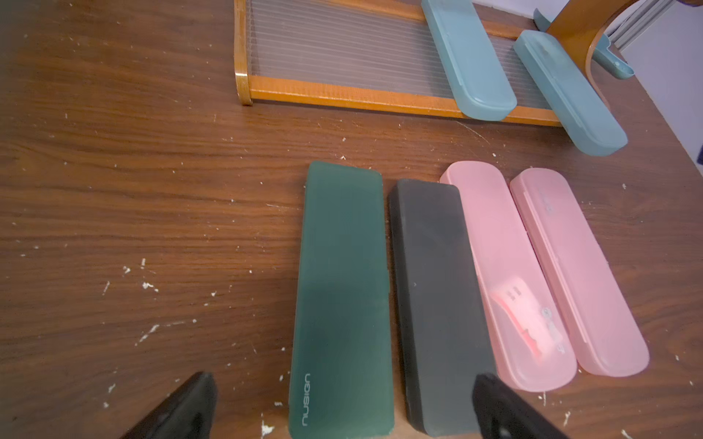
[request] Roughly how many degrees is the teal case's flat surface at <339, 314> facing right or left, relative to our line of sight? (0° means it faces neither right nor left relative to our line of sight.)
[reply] 10° right.
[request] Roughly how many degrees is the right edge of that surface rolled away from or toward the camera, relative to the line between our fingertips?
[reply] 13° away from the camera.
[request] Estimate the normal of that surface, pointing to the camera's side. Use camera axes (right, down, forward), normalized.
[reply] (0.22, -0.43, -0.87)
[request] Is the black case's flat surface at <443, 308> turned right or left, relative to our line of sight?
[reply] Right.
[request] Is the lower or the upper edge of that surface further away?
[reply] The upper edge.
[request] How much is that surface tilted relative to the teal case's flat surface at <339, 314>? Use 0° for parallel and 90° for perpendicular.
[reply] 0°.
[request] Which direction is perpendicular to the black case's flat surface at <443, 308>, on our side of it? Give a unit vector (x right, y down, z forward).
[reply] (0.23, -0.43, -0.87)
